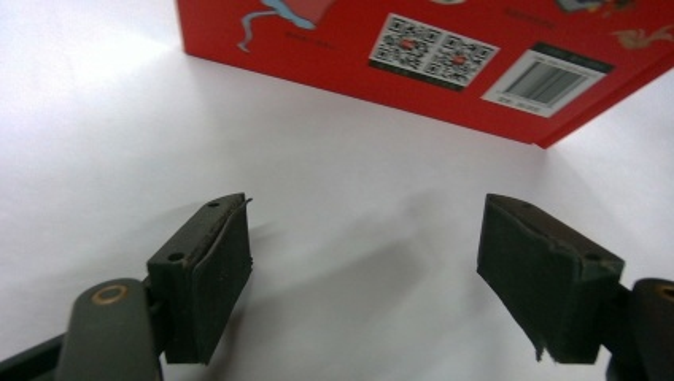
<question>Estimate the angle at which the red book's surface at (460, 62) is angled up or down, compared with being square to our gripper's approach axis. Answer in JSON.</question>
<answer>{"direction": "down", "degrees": 44}</answer>
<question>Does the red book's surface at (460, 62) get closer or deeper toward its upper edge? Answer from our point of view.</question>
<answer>closer</answer>
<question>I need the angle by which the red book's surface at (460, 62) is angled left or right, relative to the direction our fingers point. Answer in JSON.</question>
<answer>{"direction": "left", "degrees": 7}</answer>
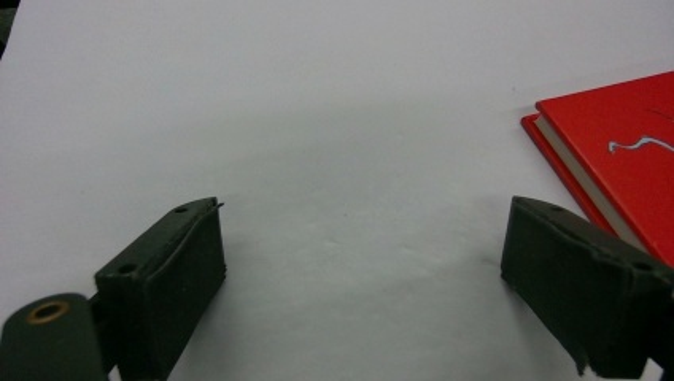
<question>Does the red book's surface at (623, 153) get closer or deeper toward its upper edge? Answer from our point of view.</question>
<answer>deeper</answer>
